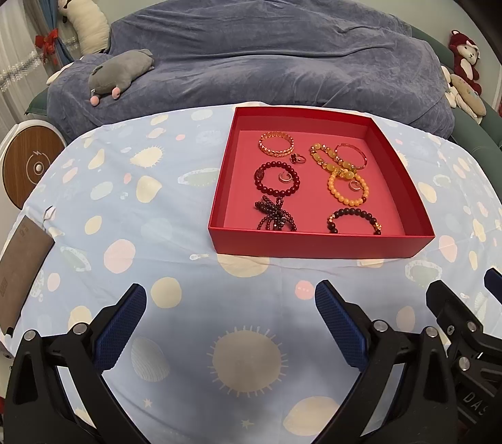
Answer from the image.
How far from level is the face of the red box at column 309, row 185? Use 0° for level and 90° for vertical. 0 degrees.
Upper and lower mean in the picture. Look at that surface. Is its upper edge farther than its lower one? Yep.
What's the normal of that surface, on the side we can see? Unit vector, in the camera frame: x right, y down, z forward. (-0.03, -0.56, -0.83)
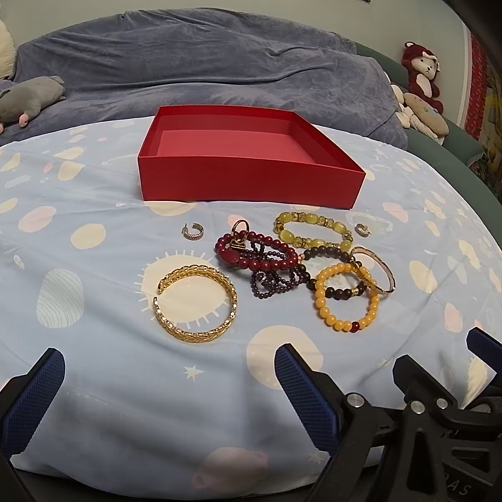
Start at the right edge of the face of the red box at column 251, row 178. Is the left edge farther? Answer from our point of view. Nope.
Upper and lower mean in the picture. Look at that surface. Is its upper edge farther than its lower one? Nope.
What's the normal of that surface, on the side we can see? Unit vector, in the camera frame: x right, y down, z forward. (0.16, 0.70, -0.69)
